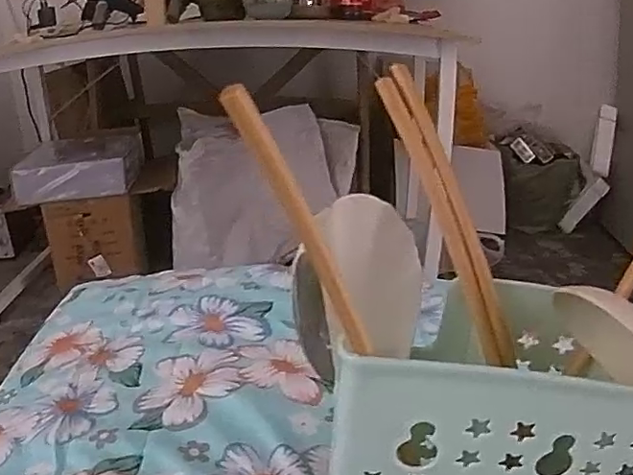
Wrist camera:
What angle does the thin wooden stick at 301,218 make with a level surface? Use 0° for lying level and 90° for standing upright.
64°
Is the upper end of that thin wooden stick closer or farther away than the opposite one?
Closer
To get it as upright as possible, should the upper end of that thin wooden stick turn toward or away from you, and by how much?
Turn it 13° away from me
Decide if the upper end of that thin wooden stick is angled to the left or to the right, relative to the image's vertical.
Left
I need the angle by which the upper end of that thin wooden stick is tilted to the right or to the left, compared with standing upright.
24° left
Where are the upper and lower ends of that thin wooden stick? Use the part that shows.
229,86 and 365,355
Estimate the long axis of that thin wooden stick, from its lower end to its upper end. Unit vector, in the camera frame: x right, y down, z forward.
[-0.35, -0.75, -0.56]
